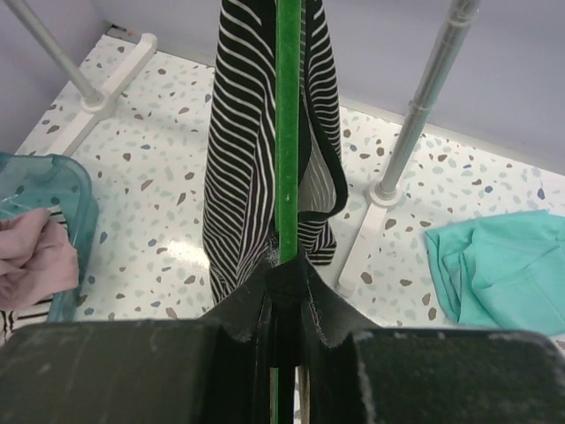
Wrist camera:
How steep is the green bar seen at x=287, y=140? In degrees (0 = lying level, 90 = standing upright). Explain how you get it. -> Ends: lower x=286, y=262; upper x=289, y=0
Axis, upper to lower (right, down, forward): [-0.01, 0.99, 0.16]
Up: [-0.05, -0.35, -0.94]
Result: 30°
